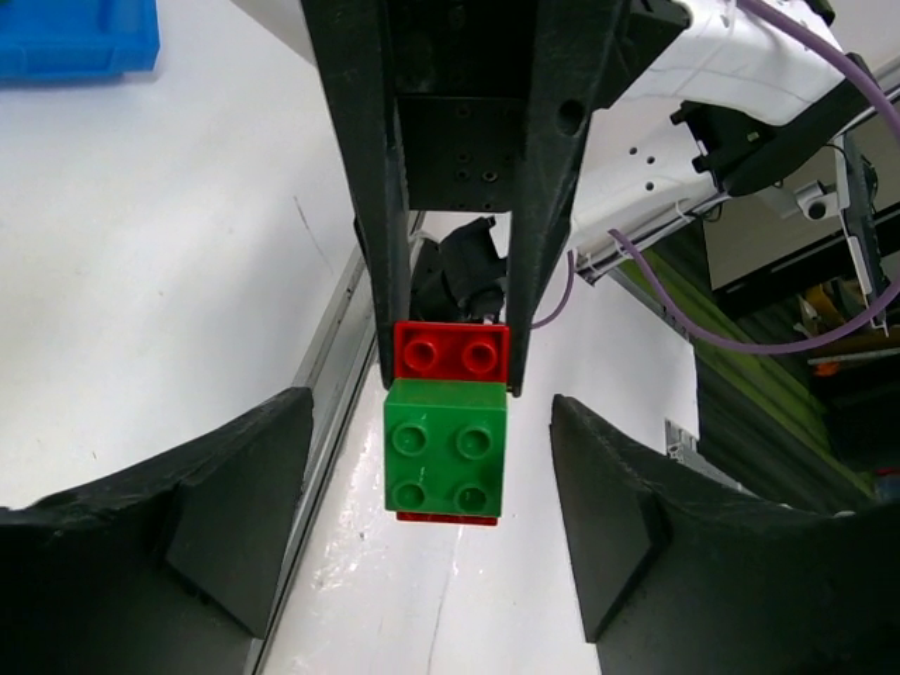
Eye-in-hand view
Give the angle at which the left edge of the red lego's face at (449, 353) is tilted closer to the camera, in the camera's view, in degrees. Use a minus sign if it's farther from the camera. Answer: -4
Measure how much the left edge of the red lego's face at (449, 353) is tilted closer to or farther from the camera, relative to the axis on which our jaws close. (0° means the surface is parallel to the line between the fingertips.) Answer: Farther from the camera by 4 degrees.
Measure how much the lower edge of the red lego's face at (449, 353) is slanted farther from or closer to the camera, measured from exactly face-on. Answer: Farther from the camera by 4 degrees.
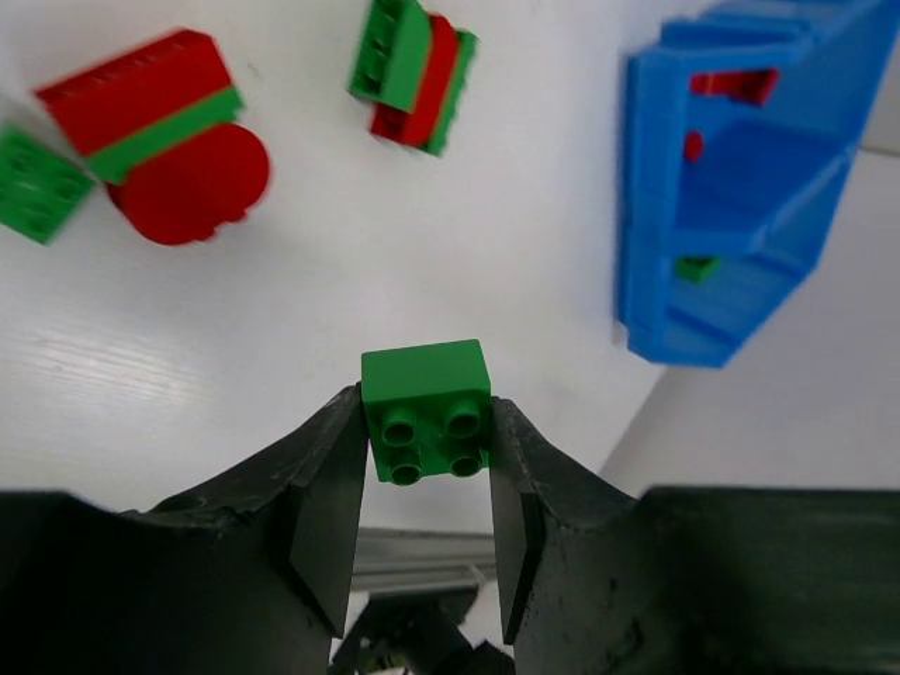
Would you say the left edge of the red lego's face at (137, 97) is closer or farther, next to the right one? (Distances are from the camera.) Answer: Closer.
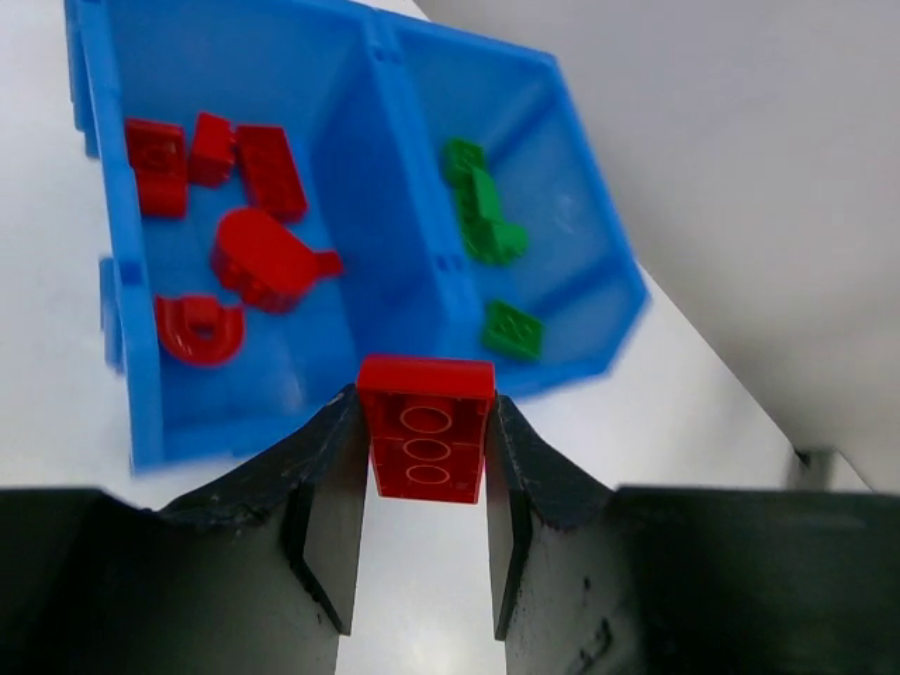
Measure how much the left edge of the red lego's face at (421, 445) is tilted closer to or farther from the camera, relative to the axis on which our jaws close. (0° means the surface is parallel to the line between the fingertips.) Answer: Farther from the camera by 1 degree.
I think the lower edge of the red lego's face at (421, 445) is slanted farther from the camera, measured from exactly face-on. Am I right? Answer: Yes.
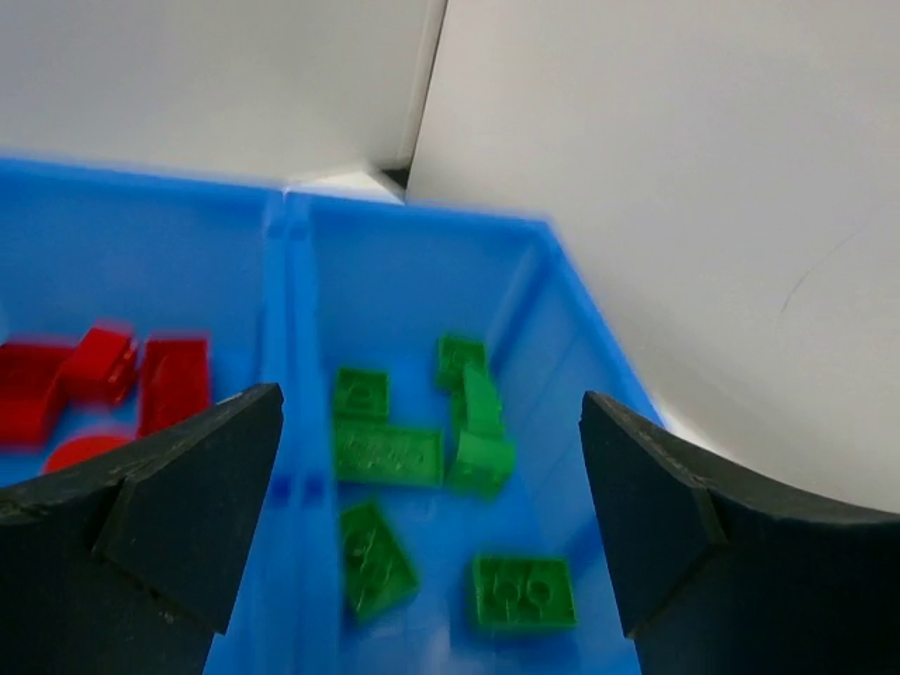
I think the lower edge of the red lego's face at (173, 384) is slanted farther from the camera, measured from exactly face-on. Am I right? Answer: No.
